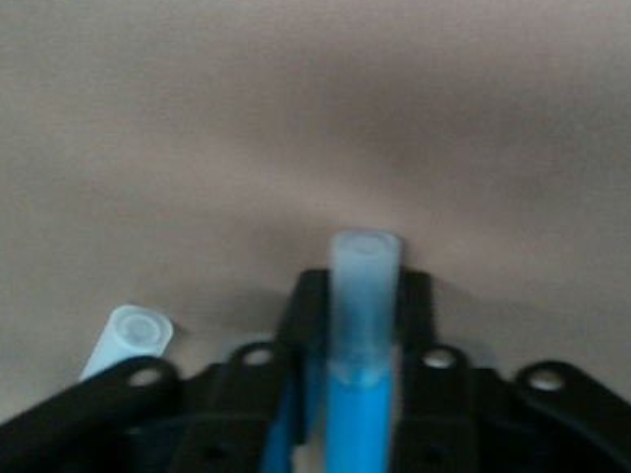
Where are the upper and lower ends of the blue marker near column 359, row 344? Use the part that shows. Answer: column 363, row 231 and column 354, row 472
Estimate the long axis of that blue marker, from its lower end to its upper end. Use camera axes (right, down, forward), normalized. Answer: x=0.02, y=-0.96, z=-0.28
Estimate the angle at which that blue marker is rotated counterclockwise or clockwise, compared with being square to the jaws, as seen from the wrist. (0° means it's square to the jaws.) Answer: CW by 3 degrees
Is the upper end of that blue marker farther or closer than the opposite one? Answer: closer
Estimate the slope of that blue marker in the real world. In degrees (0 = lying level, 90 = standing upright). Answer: 10 degrees
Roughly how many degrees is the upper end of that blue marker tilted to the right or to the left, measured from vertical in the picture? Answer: right by 2 degrees
